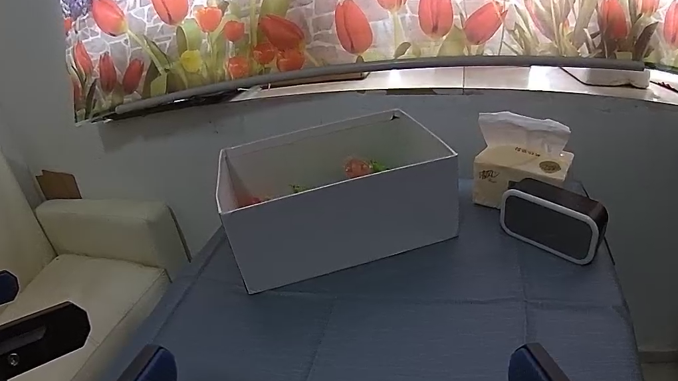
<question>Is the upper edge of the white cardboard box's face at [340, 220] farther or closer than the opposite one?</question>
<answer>closer</answer>
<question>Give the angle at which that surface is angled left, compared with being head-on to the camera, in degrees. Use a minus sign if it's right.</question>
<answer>-16</answer>
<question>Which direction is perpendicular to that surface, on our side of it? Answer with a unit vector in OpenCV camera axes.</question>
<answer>(0.24, 0.43, -0.87)</answer>
